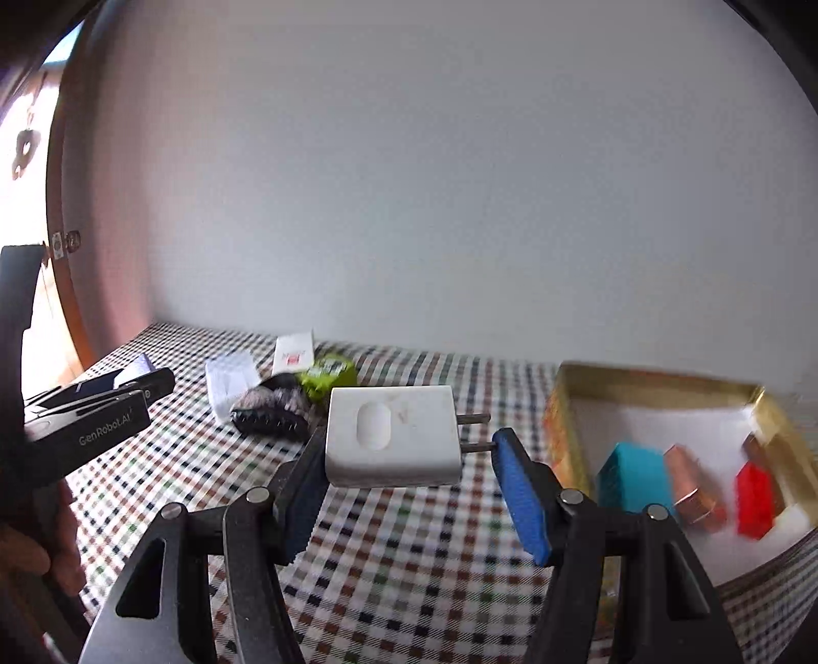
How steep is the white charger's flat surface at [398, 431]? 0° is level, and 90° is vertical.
21 degrees
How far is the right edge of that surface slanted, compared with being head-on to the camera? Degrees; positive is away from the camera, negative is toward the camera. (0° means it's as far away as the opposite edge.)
-3
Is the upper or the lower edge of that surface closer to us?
lower
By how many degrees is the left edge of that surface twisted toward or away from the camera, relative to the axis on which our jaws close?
away by 1 degree
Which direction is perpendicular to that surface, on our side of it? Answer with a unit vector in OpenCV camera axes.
(-0.01, -0.68, -0.73)
